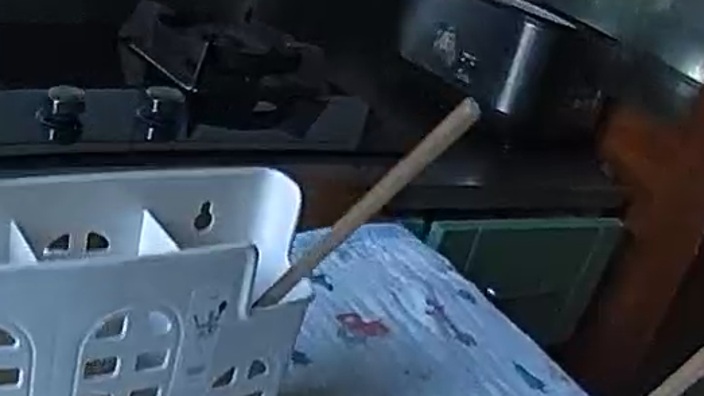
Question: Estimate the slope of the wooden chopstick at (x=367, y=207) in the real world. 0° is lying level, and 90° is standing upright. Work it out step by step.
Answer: Ends: left (x=255, y=310); right (x=477, y=104)
Axis, right to left (right, down, forward): (-0.67, 0.64, 0.38)
Up: (0.28, -0.89, -0.36)
Result: 63°

